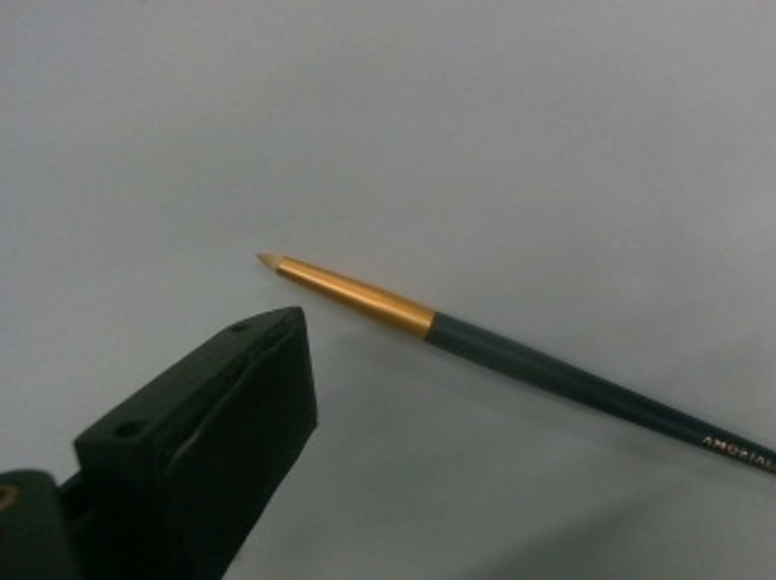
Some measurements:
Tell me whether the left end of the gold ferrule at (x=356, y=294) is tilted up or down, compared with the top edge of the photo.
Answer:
Up
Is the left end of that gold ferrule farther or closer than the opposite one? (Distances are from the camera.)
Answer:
Farther
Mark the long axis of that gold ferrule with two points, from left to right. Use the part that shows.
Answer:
(x=275, y=261) and (x=431, y=324)
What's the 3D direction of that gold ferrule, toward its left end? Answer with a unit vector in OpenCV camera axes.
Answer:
(-0.92, -0.38, 0.10)
